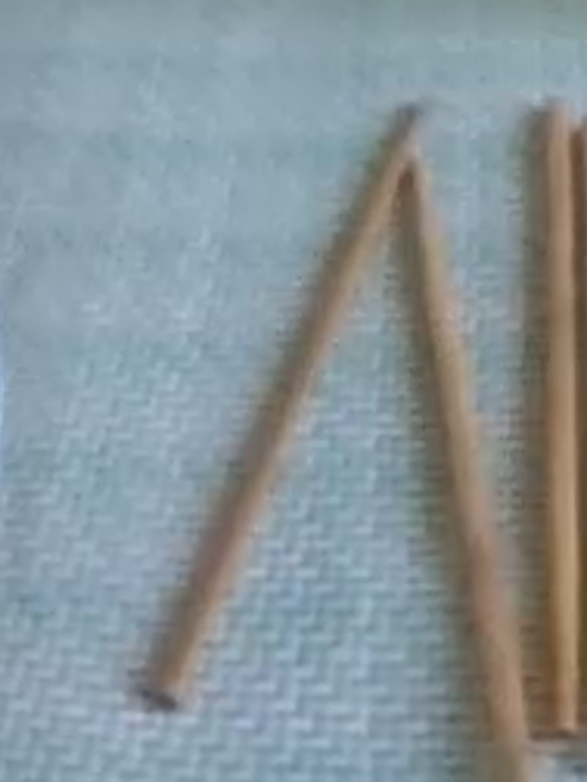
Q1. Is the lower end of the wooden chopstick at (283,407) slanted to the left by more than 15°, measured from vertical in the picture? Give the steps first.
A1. Ends: lower (155,705); upper (415,109)
Result: Yes.

